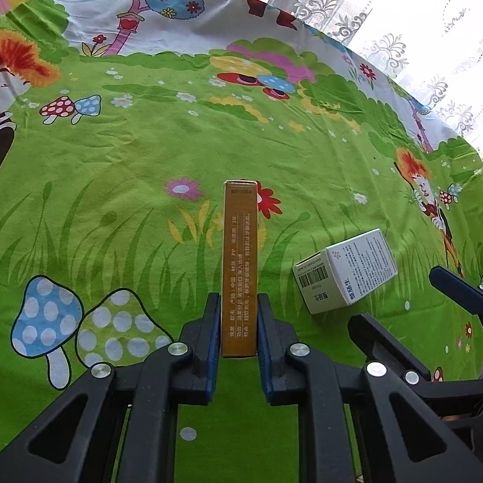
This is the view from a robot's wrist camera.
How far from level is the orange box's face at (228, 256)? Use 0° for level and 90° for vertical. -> 18°
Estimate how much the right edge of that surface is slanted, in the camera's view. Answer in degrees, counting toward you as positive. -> -2
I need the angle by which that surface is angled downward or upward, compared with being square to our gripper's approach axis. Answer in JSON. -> {"direction": "up", "degrees": 32}
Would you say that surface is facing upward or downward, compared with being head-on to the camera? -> up
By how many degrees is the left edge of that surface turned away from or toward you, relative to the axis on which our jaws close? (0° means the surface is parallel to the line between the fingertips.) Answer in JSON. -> {"direction": "toward", "degrees": 3}
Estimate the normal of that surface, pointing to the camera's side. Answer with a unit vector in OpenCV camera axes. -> [0.08, -0.26, -0.96]
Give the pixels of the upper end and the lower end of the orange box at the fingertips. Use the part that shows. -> (240, 179) and (239, 358)
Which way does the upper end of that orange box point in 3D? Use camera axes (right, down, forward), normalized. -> [0.01, -0.96, 0.27]
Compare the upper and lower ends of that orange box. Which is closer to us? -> the lower end
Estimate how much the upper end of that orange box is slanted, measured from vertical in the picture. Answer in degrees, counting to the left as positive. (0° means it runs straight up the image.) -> -1
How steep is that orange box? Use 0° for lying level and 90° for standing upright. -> 8°
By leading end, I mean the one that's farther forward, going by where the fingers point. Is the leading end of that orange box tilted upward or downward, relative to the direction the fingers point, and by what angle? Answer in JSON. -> {"direction": "up", "degrees": 58}
